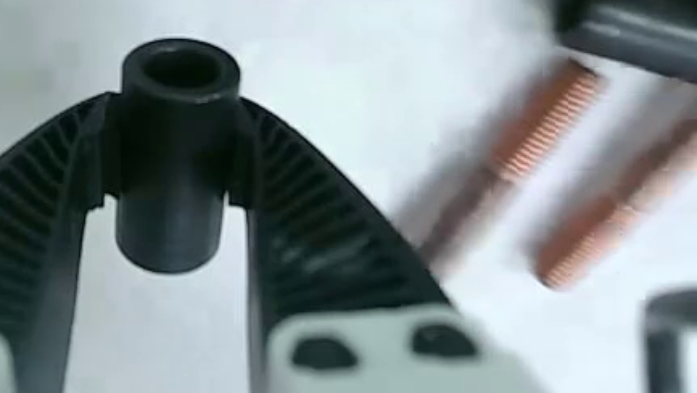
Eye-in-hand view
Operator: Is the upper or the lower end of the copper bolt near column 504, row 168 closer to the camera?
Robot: Upper.
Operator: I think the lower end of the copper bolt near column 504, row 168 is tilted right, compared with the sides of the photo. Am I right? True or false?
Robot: False.
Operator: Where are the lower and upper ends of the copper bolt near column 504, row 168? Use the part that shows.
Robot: column 427, row 266 and column 584, row 67
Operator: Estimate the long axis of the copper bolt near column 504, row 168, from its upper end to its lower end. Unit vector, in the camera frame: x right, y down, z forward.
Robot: x=-0.52, y=0.73, z=0.44
